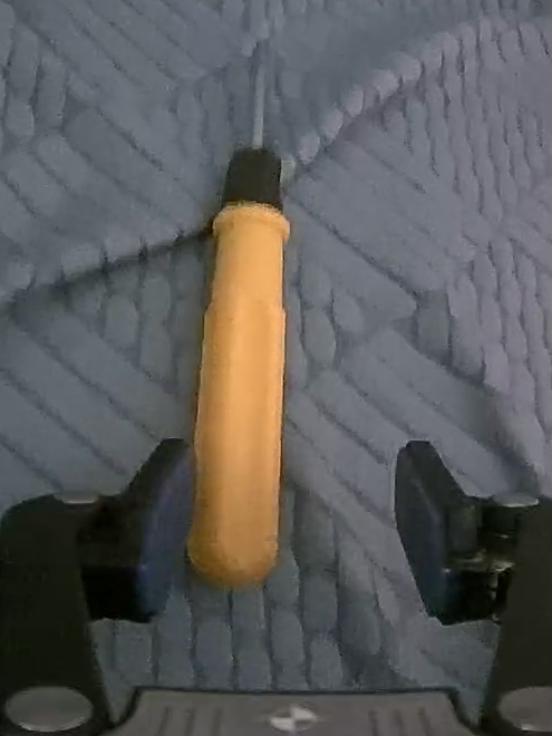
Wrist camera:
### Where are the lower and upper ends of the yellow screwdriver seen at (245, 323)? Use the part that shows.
(235, 587) and (259, 59)

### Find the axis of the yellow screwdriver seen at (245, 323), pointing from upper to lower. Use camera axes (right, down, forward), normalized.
x=-0.02, y=0.86, z=-0.51

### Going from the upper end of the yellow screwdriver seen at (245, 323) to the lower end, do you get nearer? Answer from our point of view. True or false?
True

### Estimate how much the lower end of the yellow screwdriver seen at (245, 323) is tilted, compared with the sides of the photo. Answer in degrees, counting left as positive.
3

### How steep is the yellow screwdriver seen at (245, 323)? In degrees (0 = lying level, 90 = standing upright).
6°

